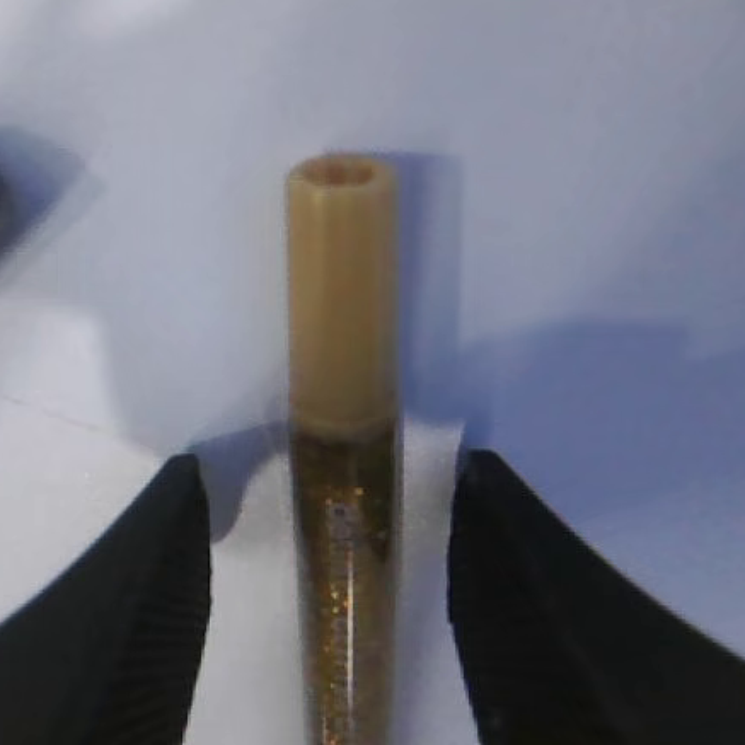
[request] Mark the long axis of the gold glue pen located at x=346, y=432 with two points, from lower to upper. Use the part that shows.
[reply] x=352, y=744 and x=341, y=155
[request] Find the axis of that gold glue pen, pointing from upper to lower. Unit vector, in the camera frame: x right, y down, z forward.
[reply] [0.00, 0.85, 0.52]
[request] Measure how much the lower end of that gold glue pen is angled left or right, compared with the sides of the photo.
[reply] 1 degree right.
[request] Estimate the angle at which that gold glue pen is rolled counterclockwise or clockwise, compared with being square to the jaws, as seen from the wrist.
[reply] 2 degrees counterclockwise.
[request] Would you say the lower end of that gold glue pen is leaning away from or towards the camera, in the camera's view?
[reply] Away.
